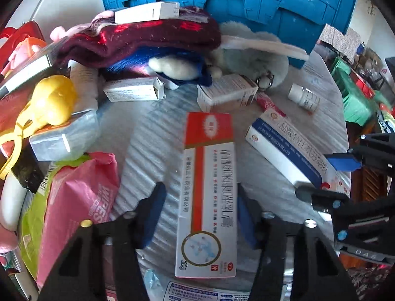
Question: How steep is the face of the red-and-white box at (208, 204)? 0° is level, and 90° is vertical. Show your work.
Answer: Normal (right, down, forward): [-0.04, -0.46, -0.89]
Up: [-0.01, -0.46, -0.89]
Result: 2°

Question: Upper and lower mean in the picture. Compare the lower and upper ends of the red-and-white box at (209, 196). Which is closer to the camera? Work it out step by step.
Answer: Ends: upper (208, 112); lower (207, 280)
Axis, lower to upper (right, down, forward): [0.02, -0.89, 0.46]
Result: the lower end

